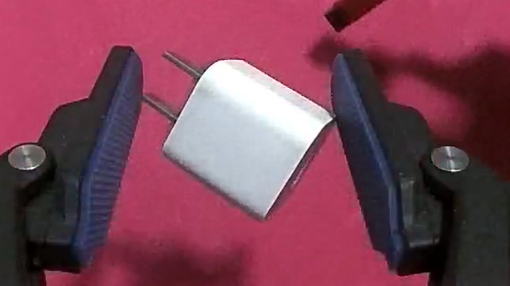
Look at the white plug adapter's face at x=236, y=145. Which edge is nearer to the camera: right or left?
The right edge

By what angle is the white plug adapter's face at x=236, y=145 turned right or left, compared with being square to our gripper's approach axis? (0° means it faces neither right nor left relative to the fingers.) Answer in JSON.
{"direction": "left", "degrees": 22}

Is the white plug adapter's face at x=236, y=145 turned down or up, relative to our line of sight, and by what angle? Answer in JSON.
{"direction": "down", "degrees": 10}

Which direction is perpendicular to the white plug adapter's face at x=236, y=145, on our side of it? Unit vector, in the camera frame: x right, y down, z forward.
(-0.28, 0.17, -0.94)

